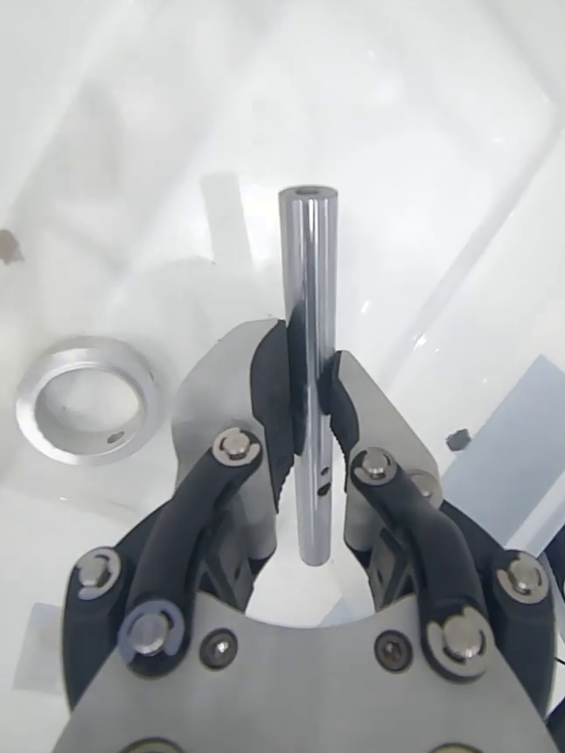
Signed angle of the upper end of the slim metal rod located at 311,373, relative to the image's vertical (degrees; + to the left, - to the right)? 1
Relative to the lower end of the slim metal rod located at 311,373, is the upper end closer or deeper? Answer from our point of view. Closer.
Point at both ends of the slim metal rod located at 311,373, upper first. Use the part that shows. 308,185 and 313,566
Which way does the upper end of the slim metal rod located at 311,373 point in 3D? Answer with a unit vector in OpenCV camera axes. (-0.04, -0.90, -0.44)
